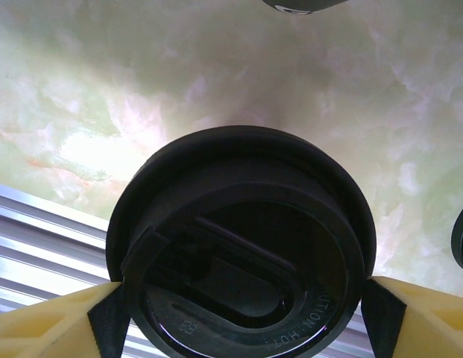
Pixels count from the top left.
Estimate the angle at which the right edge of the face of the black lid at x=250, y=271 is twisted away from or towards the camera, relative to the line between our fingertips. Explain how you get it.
Normal (right, down, forward): (0.05, 0.33, -0.94)
Line between the fingertips: (1.00, -0.03, -0.04)
Result: 5 degrees away from the camera.
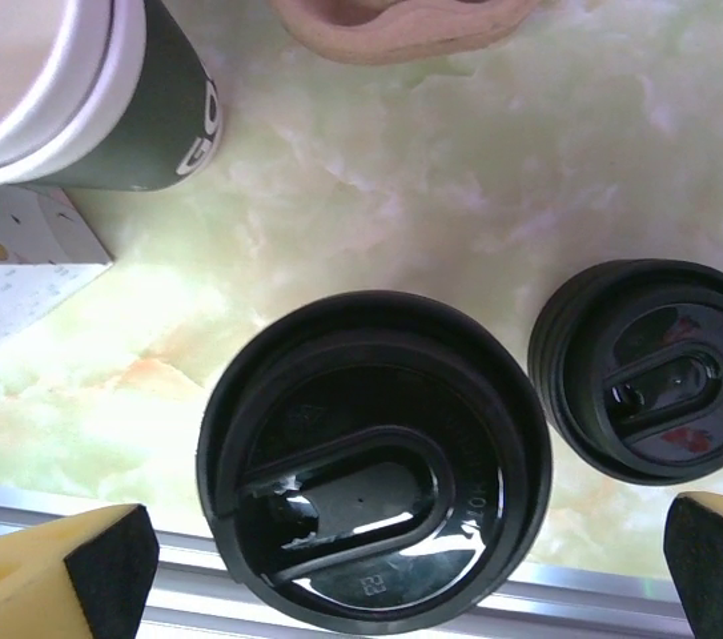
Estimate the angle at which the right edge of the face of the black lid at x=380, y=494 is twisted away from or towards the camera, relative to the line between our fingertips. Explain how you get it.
Normal (right, down, forward): (-0.03, 0.11, -0.99)
Line between the fingertips: (1.00, -0.03, -0.09)
Result: 3 degrees away from the camera.
